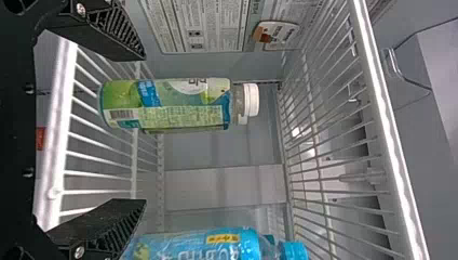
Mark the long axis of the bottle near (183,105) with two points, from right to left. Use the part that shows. (258,103) and (99,107)
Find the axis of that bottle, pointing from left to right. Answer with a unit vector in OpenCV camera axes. (0.99, -0.04, 0.11)
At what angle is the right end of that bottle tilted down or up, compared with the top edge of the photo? up by 1°
